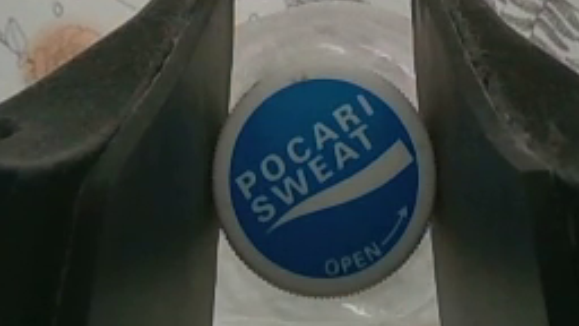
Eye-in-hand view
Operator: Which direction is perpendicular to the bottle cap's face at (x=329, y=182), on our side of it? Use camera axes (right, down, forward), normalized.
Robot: (-0.08, 0.08, -0.99)
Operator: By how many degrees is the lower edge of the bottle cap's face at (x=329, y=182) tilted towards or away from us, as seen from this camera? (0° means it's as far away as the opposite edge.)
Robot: 6 degrees away
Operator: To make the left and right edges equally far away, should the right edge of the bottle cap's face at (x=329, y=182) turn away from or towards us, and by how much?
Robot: turn it 2 degrees away from us
